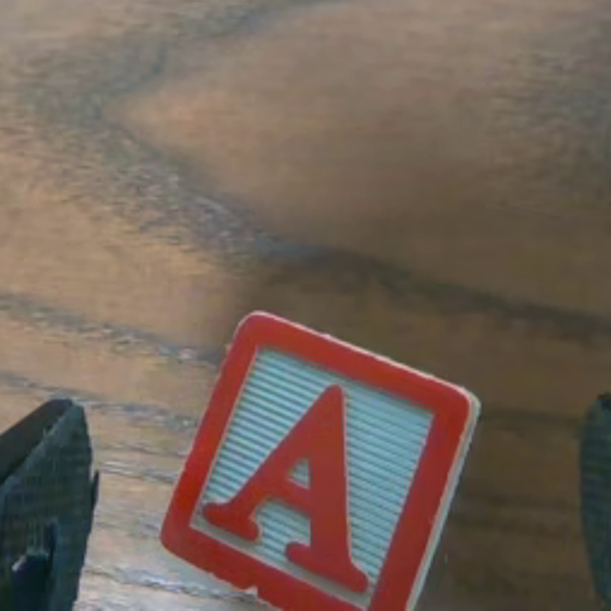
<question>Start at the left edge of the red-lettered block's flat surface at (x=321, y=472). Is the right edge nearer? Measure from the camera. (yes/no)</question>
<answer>yes</answer>
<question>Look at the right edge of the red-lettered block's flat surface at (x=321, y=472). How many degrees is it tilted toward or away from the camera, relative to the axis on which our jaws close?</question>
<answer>14° toward</answer>
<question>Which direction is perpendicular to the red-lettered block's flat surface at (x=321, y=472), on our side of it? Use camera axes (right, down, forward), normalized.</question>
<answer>x=-0.26, y=-0.16, z=-0.95</answer>
